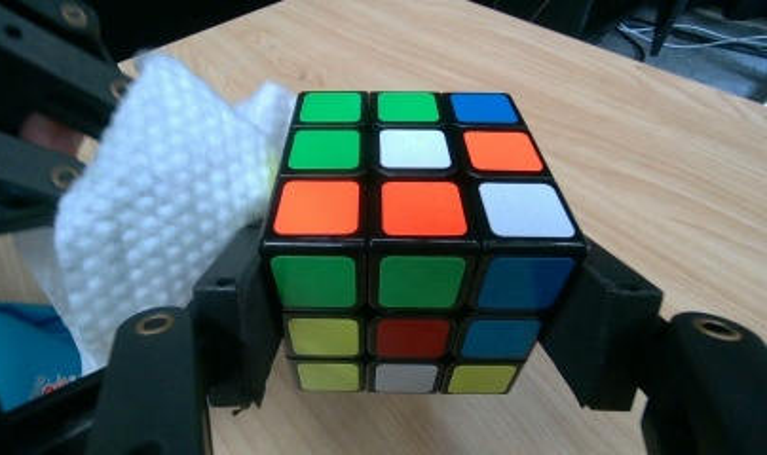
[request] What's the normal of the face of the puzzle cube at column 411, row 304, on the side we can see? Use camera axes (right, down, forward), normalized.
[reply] [0.06, 0.65, -0.76]
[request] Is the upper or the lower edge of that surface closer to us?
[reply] Upper
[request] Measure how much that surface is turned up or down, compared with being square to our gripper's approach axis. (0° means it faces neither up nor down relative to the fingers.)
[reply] Down by 23°
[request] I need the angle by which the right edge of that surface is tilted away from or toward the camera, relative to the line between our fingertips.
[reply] Away by 1°
